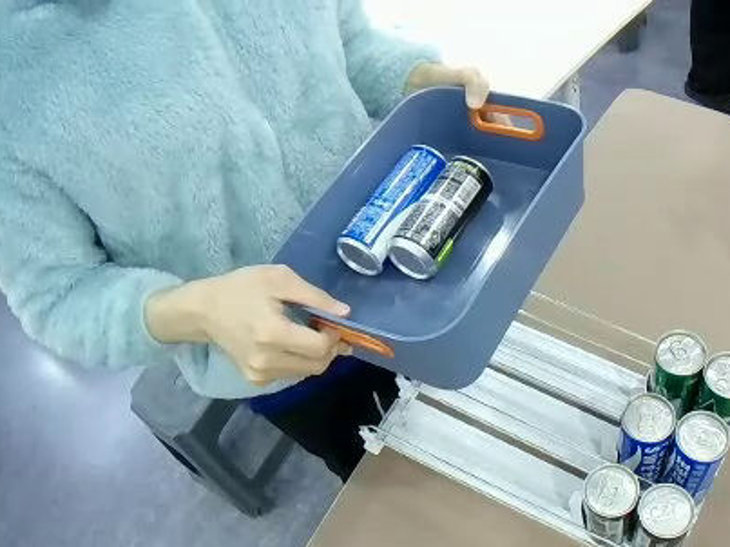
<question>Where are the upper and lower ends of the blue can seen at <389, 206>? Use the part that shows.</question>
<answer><432, 147> and <347, 266></answer>
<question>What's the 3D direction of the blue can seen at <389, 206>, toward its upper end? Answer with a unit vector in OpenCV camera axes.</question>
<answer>x=0.51, y=-0.78, z=0.37</answer>
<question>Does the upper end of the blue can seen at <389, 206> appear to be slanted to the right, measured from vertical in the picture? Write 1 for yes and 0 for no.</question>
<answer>1</answer>
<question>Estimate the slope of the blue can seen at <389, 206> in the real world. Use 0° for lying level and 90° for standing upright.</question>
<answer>3 deg</answer>
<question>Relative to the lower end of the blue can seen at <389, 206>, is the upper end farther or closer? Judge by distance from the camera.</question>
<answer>Farther</answer>
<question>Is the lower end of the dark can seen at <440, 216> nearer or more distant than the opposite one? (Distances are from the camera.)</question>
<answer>Nearer</answer>
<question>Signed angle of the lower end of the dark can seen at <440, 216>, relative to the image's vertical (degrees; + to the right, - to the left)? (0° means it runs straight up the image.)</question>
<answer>-35</answer>
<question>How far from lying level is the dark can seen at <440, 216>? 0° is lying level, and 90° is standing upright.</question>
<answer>1 deg</answer>
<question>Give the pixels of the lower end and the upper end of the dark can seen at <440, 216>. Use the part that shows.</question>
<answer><402, 271> and <479, 162></answer>
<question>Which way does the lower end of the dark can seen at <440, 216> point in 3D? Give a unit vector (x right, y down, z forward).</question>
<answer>x=-0.52, y=0.76, z=-0.40</answer>
